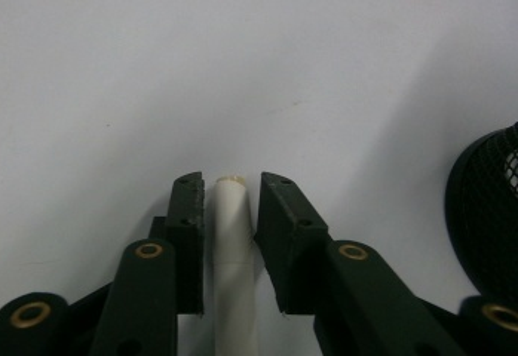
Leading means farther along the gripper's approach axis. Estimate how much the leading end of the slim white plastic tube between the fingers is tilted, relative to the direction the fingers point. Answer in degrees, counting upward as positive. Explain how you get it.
Ends: upper [232, 177]; lower [235, 355]
Axis, lower to upper (right, down, forward): (-0.05, -0.92, 0.38)
Fingers: (-0.16, -0.30, 0.94)
Result: 50
